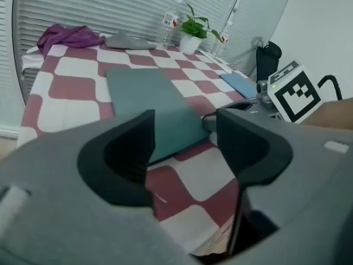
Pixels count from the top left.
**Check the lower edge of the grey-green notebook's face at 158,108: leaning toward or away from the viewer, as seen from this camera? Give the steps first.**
Normal (right, down, forward): [0.32, -0.55, -0.77]
Result: Toward the viewer.

